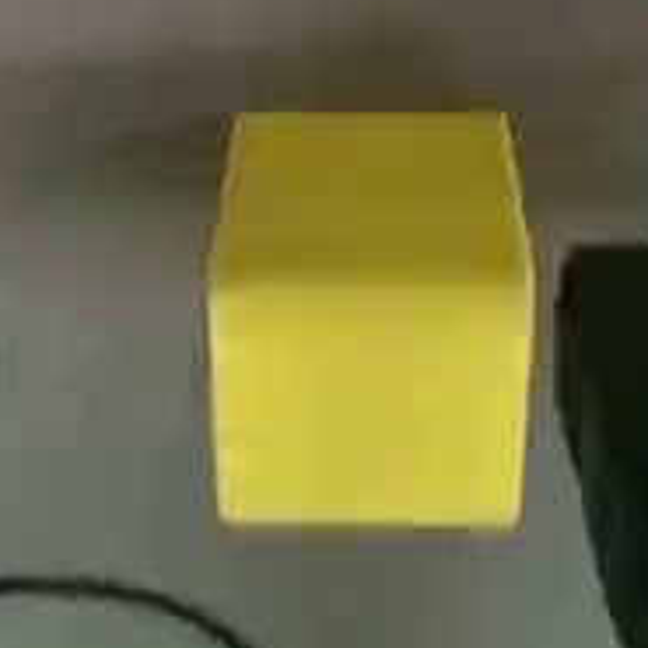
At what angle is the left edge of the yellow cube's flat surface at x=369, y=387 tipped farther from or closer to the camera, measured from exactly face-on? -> 0°.
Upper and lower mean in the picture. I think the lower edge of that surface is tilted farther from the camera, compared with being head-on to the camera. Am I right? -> Yep.
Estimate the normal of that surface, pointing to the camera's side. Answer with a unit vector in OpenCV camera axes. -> (-0.03, 0.63, -0.78)
